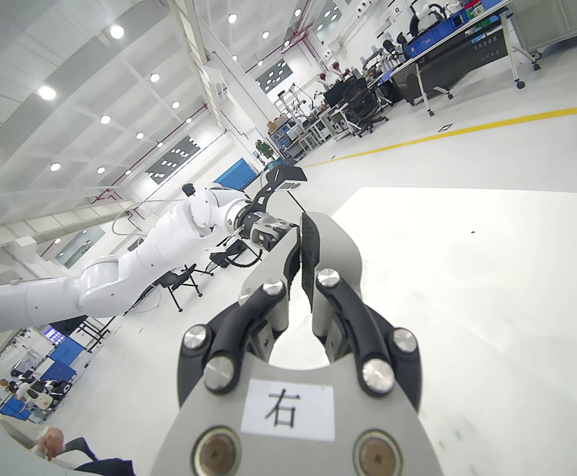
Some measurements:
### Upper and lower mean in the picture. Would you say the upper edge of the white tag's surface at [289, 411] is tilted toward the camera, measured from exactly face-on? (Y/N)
N

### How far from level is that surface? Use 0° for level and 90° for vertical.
44 degrees.

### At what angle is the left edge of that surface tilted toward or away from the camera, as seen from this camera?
0 degrees.

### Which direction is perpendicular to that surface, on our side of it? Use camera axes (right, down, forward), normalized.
(0.00, -0.76, -0.65)

